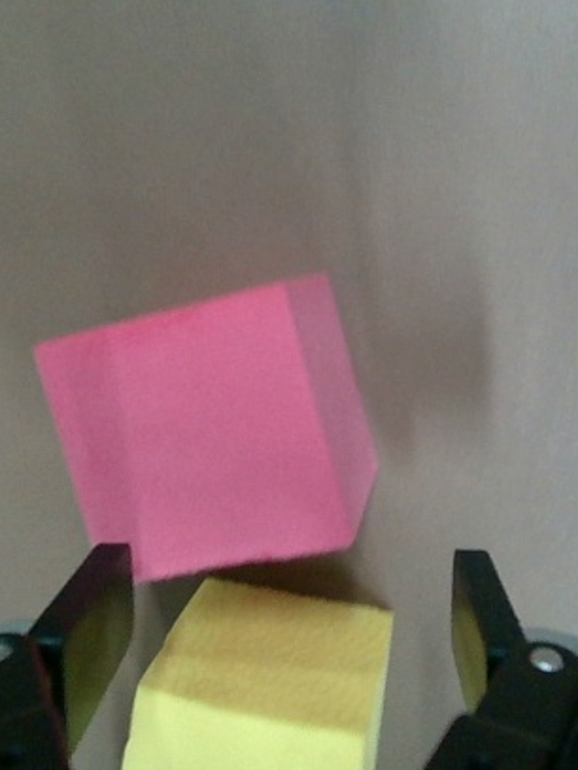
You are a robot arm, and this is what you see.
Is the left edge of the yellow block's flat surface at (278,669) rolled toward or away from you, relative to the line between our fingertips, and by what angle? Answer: 8° toward
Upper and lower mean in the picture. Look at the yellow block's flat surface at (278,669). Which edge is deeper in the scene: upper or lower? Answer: upper
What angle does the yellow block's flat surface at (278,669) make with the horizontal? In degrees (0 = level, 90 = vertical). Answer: 89°
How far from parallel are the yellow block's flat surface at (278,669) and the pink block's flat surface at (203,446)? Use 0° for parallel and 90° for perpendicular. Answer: 90°
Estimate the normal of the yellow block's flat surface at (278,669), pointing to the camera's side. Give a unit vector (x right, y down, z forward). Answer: [0.11, -0.97, -0.20]
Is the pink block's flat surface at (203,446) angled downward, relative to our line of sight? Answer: yes
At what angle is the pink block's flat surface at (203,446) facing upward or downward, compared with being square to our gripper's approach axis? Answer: 1° down
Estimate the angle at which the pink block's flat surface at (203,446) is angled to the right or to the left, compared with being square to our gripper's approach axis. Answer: 9° left
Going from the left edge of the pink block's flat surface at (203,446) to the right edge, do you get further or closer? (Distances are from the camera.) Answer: closer
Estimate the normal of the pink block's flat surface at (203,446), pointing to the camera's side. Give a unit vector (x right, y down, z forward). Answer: [-0.22, 0.18, -0.96]
